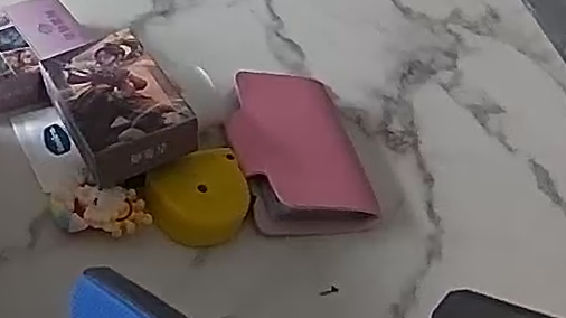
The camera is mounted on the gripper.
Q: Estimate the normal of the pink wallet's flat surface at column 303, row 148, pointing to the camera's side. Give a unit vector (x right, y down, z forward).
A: x=0.37, y=-0.68, z=-0.63
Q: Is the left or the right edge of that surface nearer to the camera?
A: left
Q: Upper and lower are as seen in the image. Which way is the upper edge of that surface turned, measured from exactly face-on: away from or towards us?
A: away
